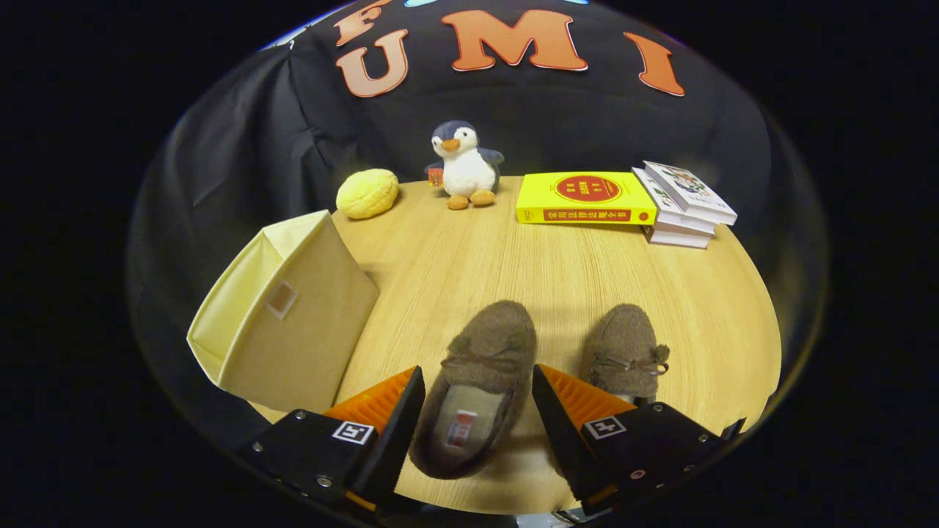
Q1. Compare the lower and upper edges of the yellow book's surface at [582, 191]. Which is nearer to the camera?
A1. The lower edge.

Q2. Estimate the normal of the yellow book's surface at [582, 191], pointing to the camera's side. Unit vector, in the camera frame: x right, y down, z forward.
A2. x=-0.30, y=-0.68, z=-0.68

